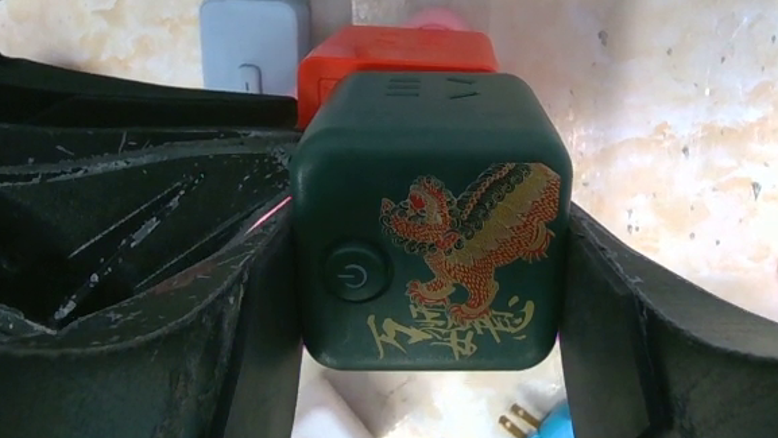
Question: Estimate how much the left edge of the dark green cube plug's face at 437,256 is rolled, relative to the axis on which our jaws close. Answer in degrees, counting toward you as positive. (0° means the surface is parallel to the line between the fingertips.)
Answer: 2

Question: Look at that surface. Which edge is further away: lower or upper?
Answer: lower

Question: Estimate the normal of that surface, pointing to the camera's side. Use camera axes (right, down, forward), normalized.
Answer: x=-0.05, y=0.41, z=-0.91

